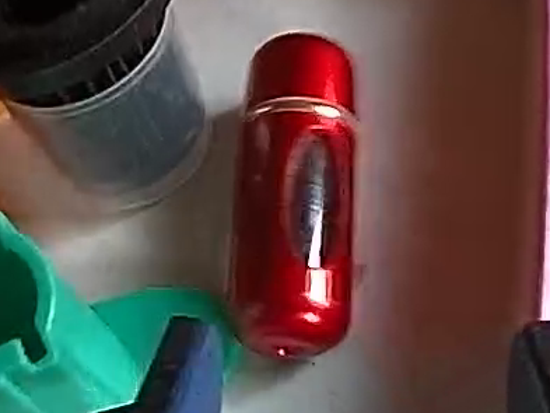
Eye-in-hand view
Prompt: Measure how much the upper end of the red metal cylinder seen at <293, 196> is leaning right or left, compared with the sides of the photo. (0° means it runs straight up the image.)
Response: Right by 2°.

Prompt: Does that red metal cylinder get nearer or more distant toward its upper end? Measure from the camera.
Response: More distant.

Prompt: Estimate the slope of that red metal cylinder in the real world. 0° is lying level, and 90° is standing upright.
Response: 6°.

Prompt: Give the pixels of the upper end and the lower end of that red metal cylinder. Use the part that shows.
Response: <300, 32> and <288, 360>

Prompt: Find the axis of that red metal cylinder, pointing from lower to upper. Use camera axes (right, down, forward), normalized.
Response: [0.04, -0.92, 0.40]

